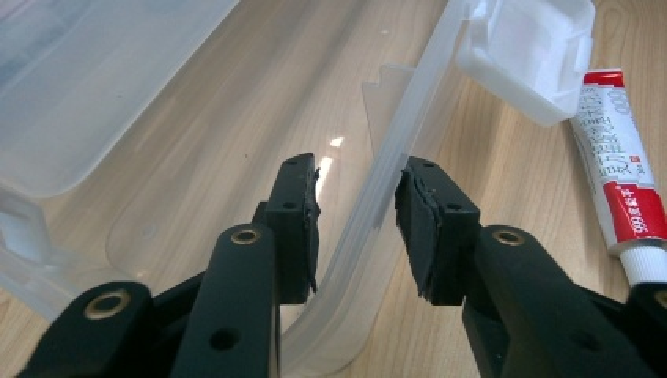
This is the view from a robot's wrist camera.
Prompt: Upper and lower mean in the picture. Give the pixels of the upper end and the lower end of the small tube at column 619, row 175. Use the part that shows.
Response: column 592, row 71 and column 649, row 285

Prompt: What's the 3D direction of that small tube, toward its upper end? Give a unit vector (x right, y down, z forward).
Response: [0.22, -0.83, 0.52]

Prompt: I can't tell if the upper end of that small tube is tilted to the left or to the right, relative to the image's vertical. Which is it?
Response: Left.

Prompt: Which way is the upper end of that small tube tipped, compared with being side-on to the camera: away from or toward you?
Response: Away.

